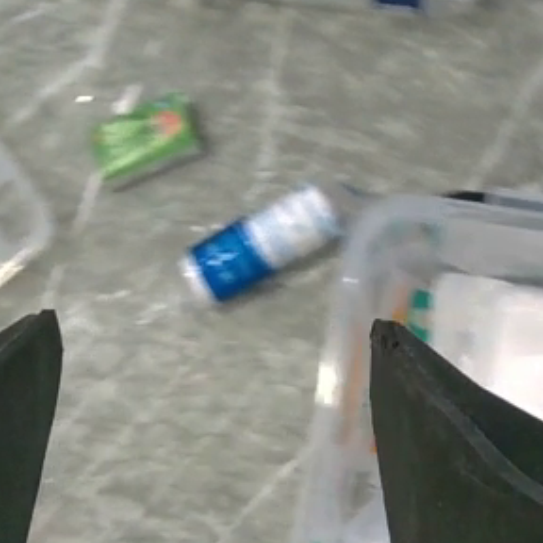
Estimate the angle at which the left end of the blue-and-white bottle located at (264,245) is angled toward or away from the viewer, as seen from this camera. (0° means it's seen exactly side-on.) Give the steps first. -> Ends: left (190,287); right (338,204)
Axis, right to left (right, down, forward): x=-0.87, y=0.49, z=0.02
Result: 1 degree away.
